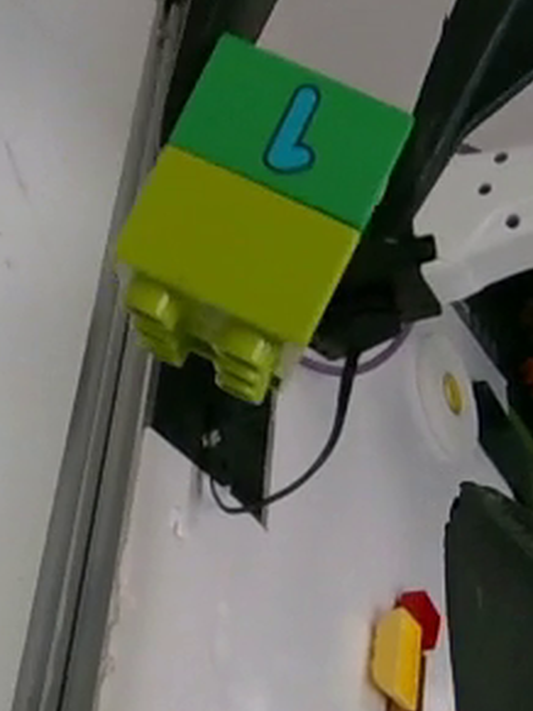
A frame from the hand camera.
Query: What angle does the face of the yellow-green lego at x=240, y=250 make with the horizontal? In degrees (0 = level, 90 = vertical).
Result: 57°
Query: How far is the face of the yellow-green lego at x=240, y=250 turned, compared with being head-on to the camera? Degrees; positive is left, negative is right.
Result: -1
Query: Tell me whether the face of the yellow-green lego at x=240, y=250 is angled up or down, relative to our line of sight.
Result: Up
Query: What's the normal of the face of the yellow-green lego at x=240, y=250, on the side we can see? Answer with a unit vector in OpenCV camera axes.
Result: x=0.04, y=-0.18, z=-0.98
